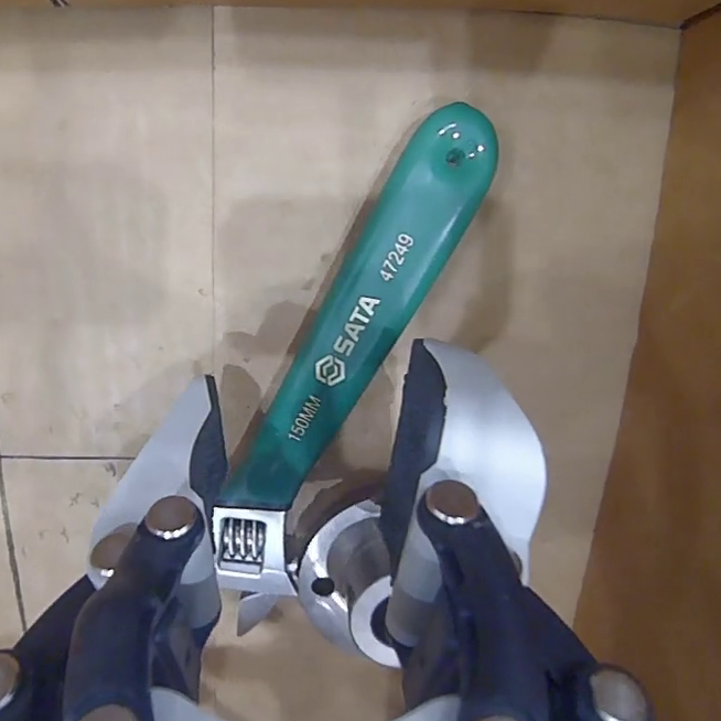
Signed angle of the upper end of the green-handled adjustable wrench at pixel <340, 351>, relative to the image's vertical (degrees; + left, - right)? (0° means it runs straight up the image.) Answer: -29
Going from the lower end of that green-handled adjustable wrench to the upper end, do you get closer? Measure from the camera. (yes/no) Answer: yes
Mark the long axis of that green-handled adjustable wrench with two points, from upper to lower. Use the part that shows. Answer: <472, 107> and <214, 582>
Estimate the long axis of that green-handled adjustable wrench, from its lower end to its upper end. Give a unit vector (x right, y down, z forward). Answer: (0.48, -0.86, -0.17)
